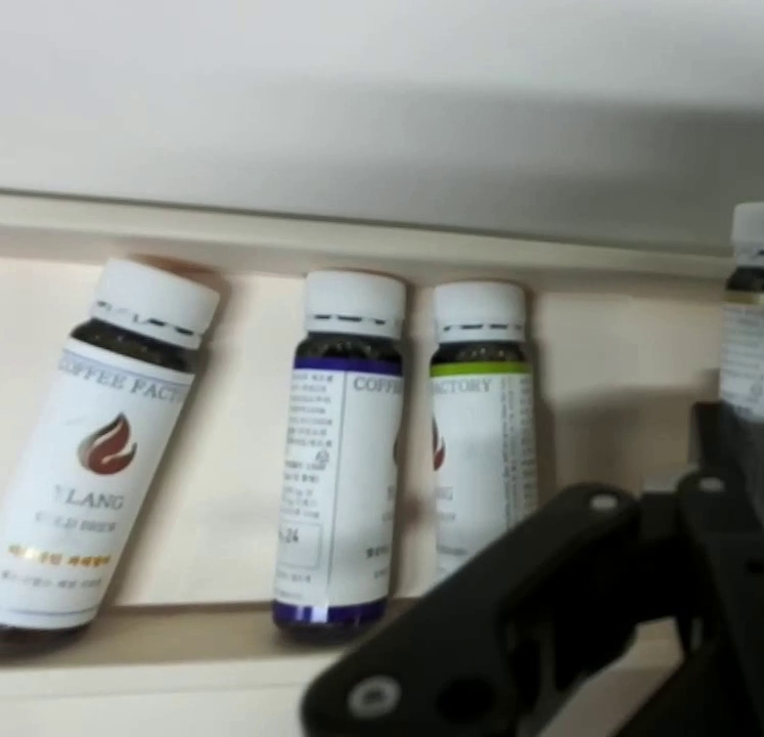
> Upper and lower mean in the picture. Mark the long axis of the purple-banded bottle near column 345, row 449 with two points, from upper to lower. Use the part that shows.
column 360, row 271 and column 329, row 637
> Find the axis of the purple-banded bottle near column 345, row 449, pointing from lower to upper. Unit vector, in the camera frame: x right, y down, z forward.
[0.08, -1.00, 0.04]
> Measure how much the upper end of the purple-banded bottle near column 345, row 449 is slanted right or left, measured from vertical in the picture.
right by 5 degrees
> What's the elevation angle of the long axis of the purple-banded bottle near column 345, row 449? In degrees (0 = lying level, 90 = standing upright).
0 degrees
